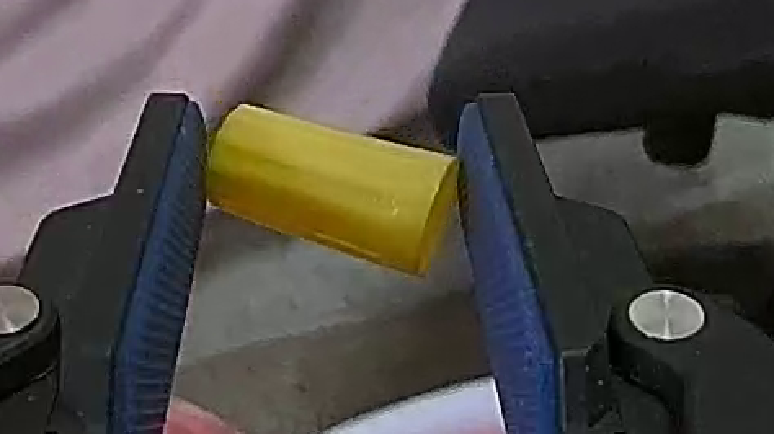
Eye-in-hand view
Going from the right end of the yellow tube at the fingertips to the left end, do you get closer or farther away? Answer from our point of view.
farther away

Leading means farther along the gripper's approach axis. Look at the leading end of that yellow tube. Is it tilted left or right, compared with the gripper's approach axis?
left

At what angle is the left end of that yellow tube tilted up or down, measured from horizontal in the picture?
20° up

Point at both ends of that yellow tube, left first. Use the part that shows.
x=208, y=142 and x=453, y=230

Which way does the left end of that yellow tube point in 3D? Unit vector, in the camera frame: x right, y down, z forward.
[-0.91, -0.33, 0.26]

